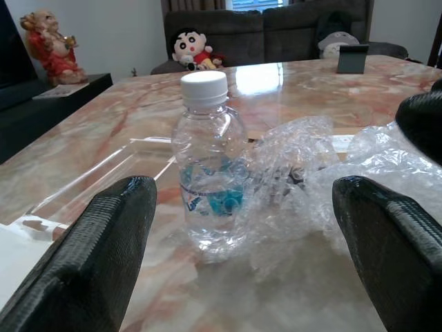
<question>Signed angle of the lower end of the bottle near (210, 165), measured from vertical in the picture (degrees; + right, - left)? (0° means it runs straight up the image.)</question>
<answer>1</answer>
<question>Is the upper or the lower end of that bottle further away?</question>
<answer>Lower.</answer>
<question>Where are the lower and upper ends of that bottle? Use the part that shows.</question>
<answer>(212, 261) and (208, 70)</answer>
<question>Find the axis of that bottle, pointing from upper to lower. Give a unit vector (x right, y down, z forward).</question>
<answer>(0.00, 0.94, 0.35)</answer>
